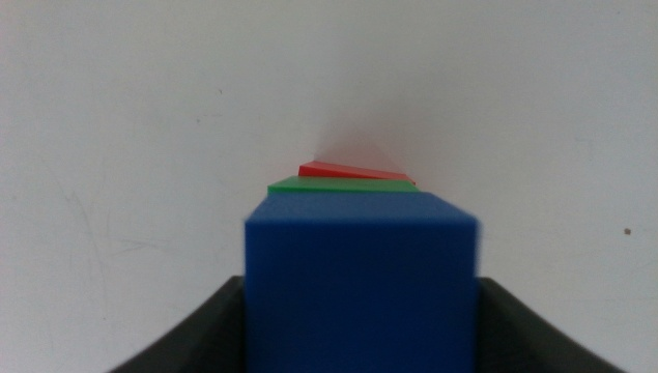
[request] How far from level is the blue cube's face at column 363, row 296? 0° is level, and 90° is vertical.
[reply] 6°
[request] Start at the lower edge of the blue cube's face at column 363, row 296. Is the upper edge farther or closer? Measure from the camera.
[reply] Closer
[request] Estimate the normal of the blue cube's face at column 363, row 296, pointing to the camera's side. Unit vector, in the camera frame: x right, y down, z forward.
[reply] (0.06, 0.10, -0.99)
